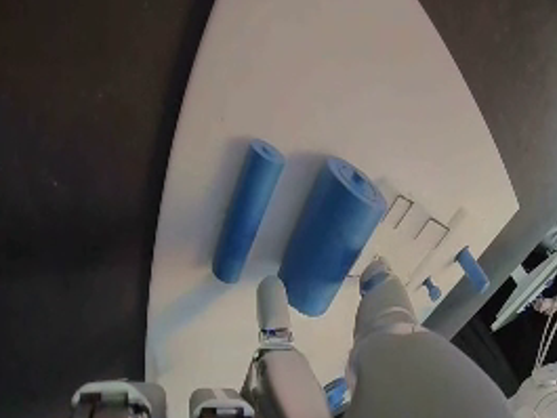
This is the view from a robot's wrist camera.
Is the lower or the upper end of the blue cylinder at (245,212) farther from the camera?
The lower end.
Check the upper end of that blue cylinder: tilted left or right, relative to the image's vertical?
Right.
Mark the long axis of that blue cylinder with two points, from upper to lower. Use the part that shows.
(271,145) and (221,280)
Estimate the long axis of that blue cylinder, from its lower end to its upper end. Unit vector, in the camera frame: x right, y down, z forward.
(0.43, -0.79, -0.43)
